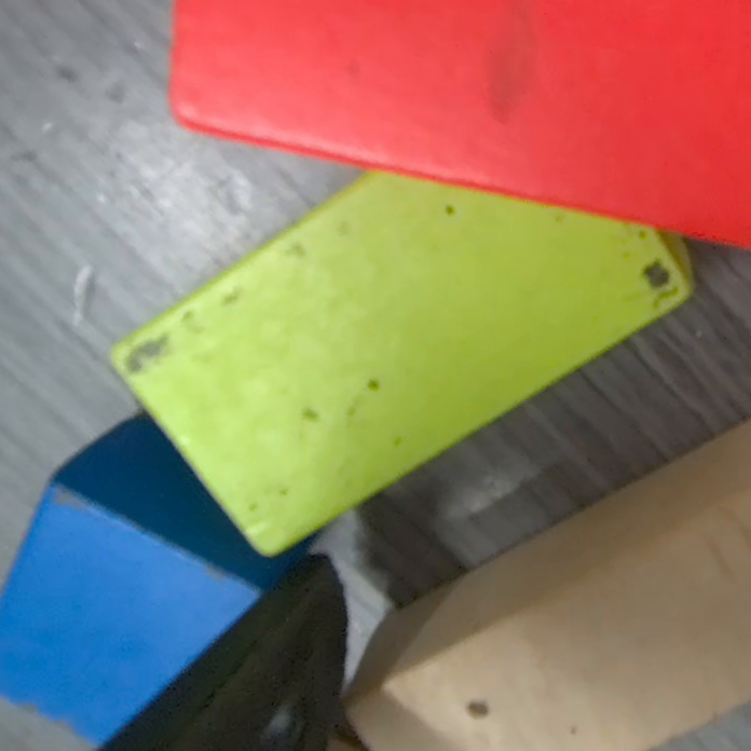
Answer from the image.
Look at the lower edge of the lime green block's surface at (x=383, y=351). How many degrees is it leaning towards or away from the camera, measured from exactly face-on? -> 27° away from the camera
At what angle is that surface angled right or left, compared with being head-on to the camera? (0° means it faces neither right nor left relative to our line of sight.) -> 21° left
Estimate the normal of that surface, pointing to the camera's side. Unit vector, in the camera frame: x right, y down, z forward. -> [-0.32, 0.45, -0.83]
